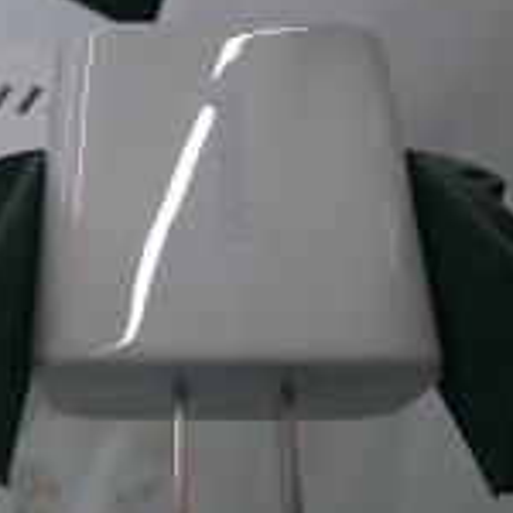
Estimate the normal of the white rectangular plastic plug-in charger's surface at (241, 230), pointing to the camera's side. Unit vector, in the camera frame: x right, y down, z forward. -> x=0.15, y=-0.40, z=-0.90
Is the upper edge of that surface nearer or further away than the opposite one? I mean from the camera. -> Further away.
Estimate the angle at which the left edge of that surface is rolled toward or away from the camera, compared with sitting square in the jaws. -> Toward by 2 degrees.
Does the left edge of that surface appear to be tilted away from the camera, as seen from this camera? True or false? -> False.
